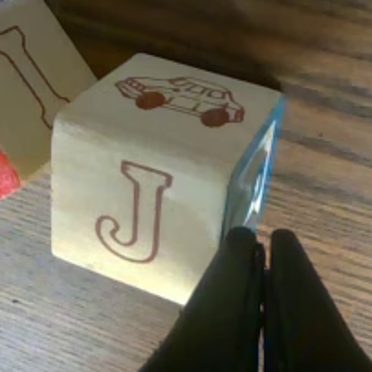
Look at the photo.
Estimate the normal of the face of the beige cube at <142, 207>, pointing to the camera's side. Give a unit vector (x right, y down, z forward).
[-0.37, 0.52, -0.77]
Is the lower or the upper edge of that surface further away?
lower
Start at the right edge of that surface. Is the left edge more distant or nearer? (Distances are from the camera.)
more distant
